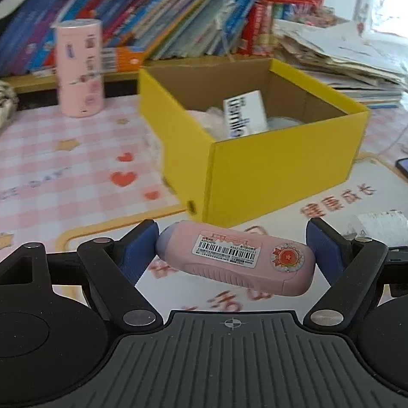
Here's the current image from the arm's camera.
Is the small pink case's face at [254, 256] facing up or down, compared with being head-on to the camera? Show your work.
Normal (right, down, forward): (-0.19, -0.59, -0.78)
Result: Up.
